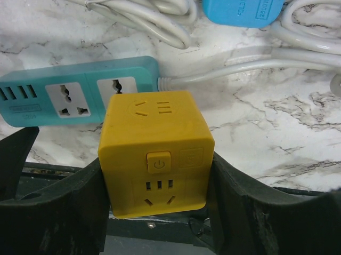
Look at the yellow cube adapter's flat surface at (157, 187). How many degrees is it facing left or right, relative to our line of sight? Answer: 9° right
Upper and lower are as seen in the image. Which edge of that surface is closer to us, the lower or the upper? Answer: Upper
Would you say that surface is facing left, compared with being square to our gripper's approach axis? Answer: No
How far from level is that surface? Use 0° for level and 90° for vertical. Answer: 14°
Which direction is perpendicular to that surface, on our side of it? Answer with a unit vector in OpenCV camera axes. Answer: [0.15, 0.51, -0.85]
